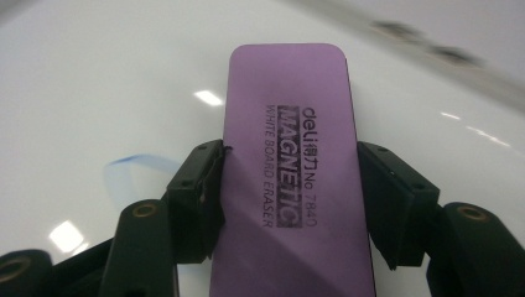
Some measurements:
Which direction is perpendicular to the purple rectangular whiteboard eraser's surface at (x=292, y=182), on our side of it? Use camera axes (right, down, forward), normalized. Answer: (-0.05, -0.34, -0.94)
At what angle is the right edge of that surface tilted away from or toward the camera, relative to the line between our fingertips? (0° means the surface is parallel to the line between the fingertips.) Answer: 3 deg toward
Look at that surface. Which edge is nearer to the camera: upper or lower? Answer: Lower
